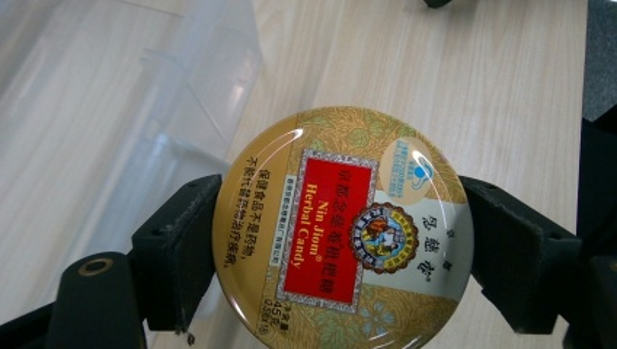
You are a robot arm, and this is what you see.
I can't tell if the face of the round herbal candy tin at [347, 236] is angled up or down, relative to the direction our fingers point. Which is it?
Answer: Up.
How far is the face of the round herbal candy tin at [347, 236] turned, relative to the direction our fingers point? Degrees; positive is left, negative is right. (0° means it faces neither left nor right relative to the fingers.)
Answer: 3
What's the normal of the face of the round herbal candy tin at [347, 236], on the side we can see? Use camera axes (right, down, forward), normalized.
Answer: [-0.05, -0.14, -0.99]
